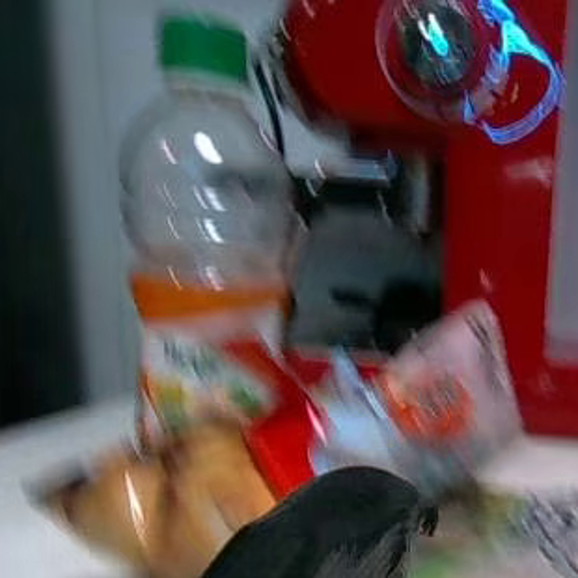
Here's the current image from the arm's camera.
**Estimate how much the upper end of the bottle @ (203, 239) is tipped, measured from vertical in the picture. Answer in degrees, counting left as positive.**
-2

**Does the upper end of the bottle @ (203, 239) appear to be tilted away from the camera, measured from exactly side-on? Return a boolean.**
True

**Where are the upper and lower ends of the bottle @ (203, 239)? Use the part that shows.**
(212, 18) and (195, 438)

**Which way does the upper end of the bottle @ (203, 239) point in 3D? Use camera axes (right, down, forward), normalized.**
(0.08, -0.99, 0.09)

